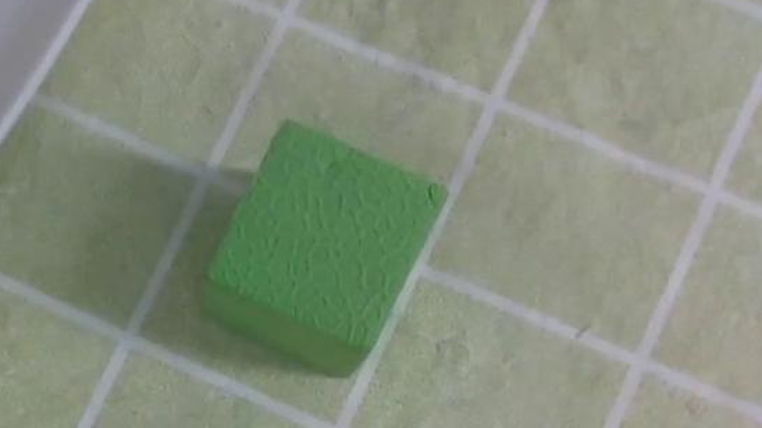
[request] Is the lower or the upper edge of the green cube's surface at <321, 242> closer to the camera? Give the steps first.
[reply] Normal (right, down, forward): x=0.15, y=-0.30, z=-0.94
Result: lower
